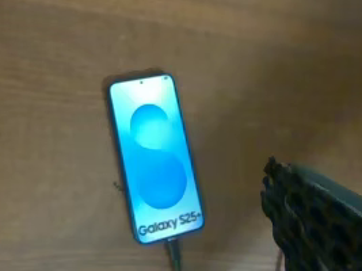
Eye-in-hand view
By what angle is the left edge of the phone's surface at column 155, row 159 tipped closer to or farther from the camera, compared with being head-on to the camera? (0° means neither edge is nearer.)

closer by 24°

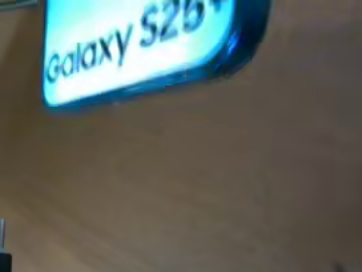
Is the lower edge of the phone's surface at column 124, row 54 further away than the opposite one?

no

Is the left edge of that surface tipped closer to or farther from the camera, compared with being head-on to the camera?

farther

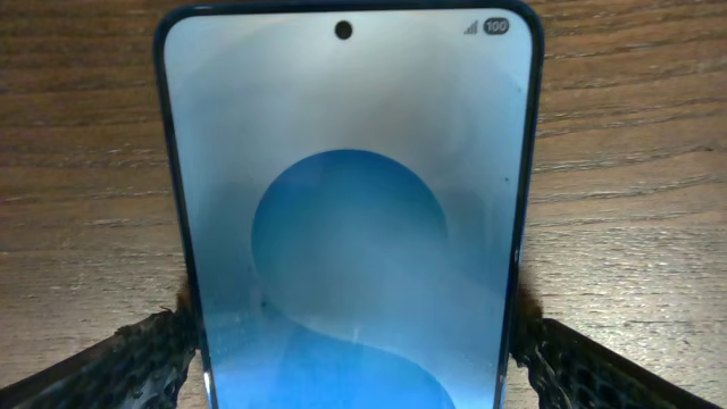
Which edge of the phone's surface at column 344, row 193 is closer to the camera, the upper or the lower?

upper

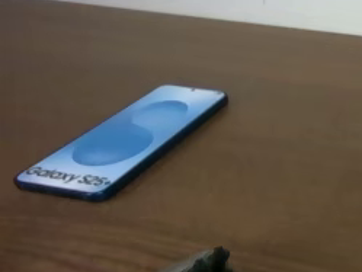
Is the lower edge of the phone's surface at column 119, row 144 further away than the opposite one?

no

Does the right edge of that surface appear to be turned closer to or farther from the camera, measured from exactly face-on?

closer

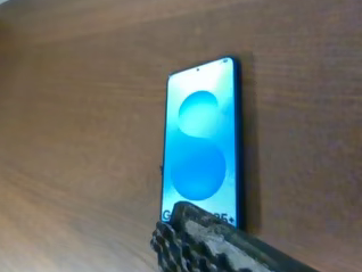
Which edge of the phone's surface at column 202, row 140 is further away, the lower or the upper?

upper

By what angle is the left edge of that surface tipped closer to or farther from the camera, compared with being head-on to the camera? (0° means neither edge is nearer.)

farther by 39°

